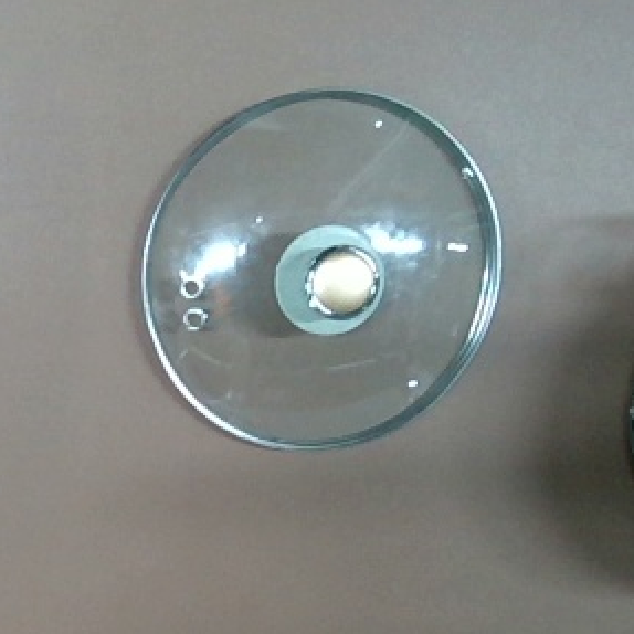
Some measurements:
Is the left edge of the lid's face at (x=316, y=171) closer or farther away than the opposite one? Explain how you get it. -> Normal (right, down, forward): (0.27, 0.08, -0.96)
Result: Closer
